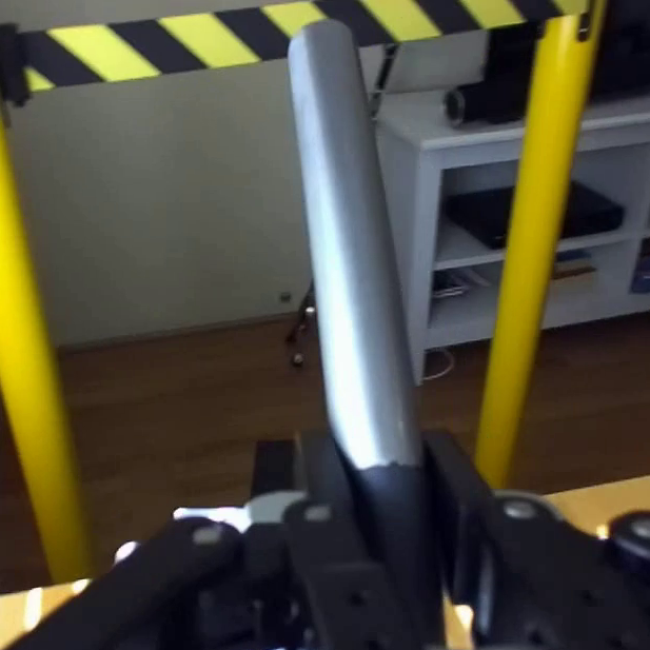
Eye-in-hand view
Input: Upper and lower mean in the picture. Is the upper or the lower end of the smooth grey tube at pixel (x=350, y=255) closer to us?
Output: lower
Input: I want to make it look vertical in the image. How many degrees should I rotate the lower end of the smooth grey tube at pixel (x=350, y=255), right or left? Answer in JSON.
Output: {"turn": "left", "degrees": 8}
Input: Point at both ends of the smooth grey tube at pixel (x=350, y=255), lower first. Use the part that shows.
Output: (x=380, y=469) and (x=318, y=22)
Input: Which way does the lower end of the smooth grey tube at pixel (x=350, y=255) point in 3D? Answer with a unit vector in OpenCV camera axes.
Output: x=0.12, y=0.94, z=-0.30
